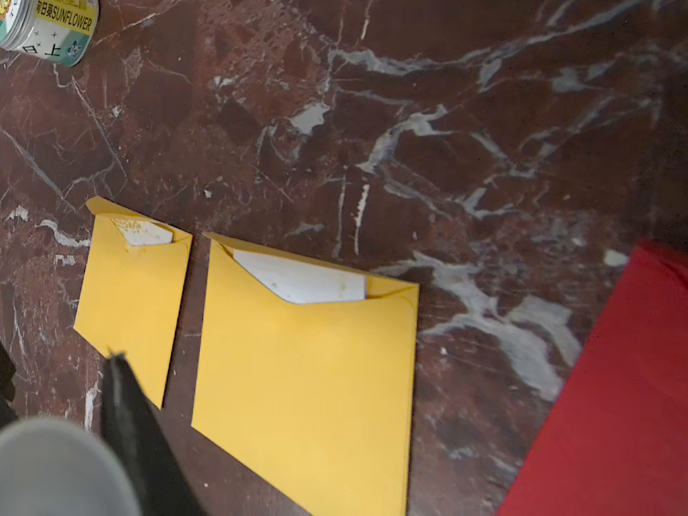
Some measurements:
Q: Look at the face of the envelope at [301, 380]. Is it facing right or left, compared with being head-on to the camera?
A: Left
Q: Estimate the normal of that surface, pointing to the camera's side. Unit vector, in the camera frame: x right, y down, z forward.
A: [-0.46, 0.01, -0.89]
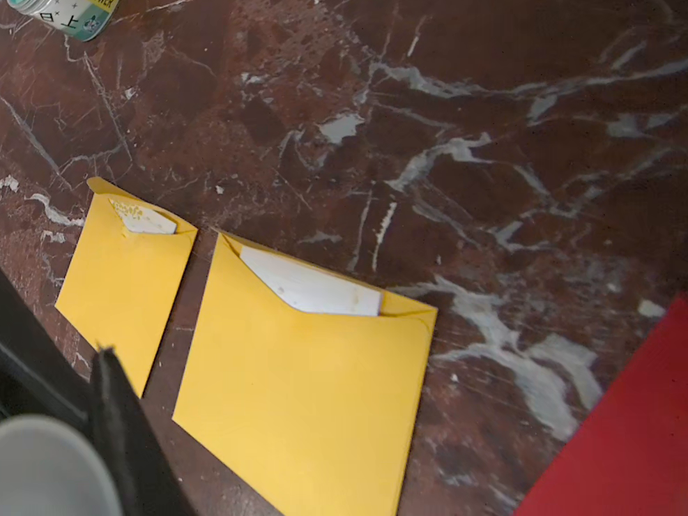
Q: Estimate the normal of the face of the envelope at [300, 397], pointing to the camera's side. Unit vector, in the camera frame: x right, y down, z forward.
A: [-0.40, -0.11, -0.91]
